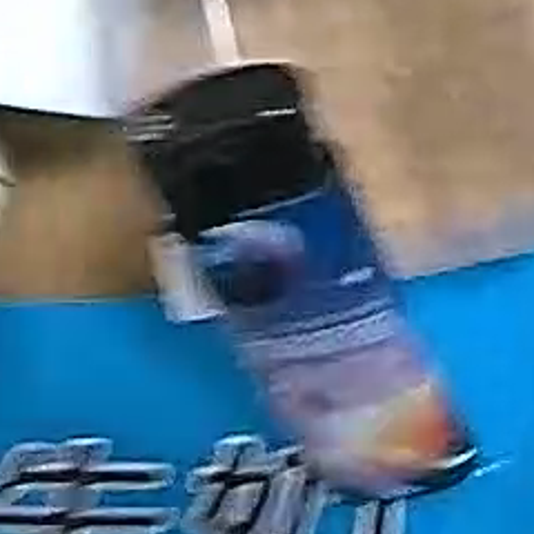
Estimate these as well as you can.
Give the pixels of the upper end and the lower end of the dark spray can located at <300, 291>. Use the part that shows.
<201, 75> and <409, 502>

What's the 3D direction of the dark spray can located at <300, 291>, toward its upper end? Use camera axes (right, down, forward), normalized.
[-0.32, -0.70, -0.64]

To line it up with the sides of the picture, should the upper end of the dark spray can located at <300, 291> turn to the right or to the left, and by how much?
turn it 26° to the right

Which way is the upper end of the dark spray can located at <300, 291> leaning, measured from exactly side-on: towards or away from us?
towards us

